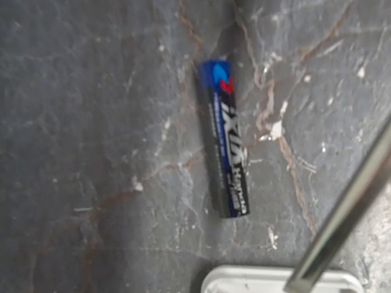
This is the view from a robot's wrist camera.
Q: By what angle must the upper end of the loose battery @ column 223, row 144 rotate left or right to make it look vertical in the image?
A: turn it 8° right
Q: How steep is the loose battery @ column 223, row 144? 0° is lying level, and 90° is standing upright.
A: 0°
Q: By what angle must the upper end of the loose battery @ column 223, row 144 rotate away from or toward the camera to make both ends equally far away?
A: turn it 8° toward the camera
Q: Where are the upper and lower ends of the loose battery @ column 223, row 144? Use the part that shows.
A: column 212, row 59 and column 233, row 218
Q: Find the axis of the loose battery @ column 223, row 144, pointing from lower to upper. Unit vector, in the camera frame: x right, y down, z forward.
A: x=-0.13, y=-0.98, z=0.14
